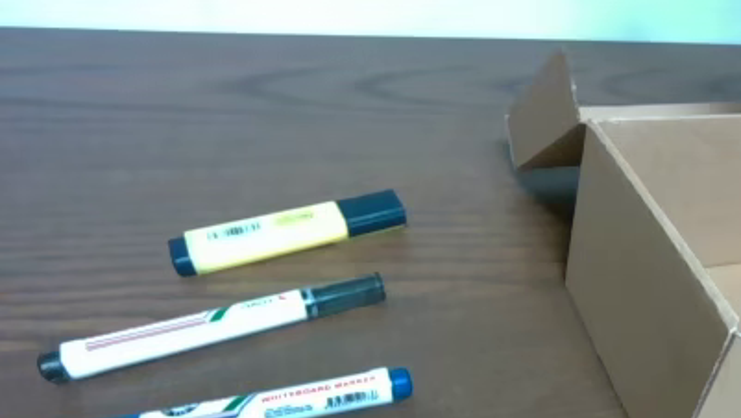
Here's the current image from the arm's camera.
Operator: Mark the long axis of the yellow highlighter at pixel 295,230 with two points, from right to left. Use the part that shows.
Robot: 403,205 and 171,259
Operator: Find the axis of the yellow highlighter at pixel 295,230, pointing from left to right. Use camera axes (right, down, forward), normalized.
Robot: [0.95, -0.26, 0.17]
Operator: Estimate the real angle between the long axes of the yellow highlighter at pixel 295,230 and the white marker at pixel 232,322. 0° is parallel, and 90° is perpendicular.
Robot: 2 degrees.
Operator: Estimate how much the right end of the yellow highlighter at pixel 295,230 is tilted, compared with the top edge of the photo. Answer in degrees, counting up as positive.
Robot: 13
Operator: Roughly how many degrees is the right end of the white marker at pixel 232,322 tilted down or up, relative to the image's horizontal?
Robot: 14 degrees up.
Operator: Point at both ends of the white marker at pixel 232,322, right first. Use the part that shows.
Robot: 382,285 and 39,368
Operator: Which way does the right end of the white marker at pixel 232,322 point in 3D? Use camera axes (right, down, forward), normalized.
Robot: [0.96, -0.22, 0.16]
